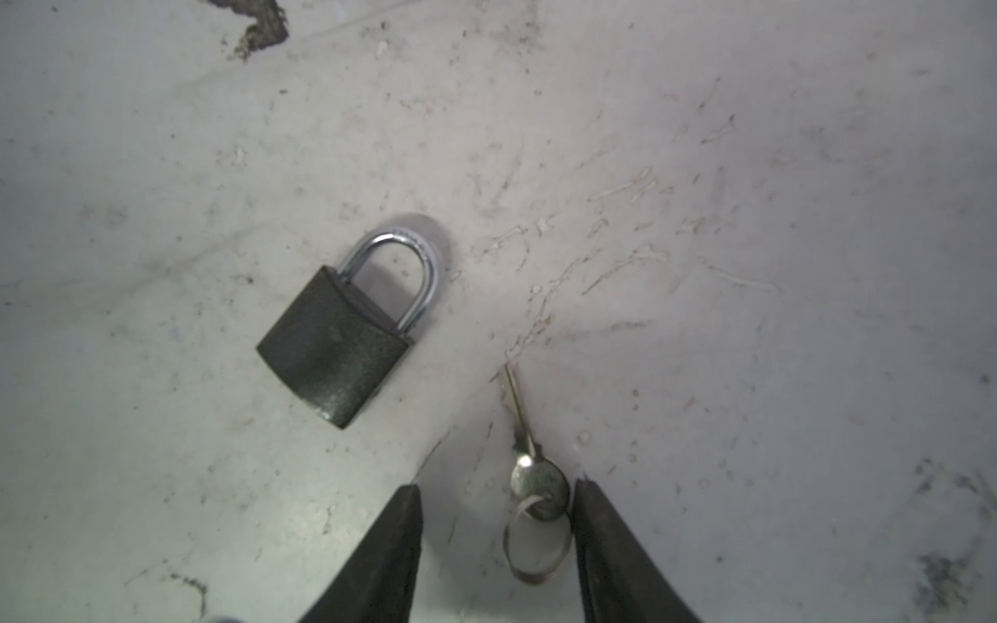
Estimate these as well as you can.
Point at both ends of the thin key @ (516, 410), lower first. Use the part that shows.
(529, 460) and (504, 363)

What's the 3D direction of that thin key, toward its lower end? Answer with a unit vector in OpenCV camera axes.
x=0.27, y=0.96, z=-0.04

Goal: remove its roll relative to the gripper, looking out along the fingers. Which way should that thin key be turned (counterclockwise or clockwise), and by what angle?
turn it 18 degrees CW

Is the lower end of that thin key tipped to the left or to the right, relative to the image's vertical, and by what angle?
15 degrees right

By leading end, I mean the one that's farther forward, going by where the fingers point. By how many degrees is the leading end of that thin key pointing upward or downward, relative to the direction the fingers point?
59 degrees up

